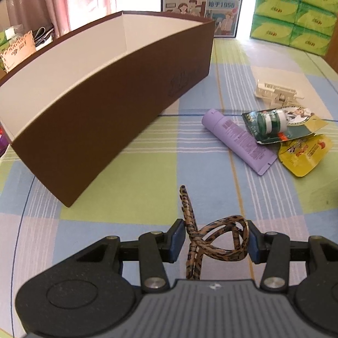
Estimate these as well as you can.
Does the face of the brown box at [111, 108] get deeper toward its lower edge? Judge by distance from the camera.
Yes
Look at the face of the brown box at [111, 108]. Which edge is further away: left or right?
The right edge
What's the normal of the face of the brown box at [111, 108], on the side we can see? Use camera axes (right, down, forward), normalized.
[0.81, 0.45, -0.38]
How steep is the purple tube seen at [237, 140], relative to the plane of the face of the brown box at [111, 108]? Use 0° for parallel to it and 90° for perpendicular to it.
76°
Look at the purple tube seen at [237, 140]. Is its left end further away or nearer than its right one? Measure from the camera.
Further away
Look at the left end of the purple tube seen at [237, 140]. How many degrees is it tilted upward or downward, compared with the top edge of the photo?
Upward by 40°
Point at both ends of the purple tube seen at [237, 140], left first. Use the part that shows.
[205, 113] and [269, 167]
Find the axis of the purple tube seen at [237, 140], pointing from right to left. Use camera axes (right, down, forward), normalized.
[-0.70, -0.65, 0.30]
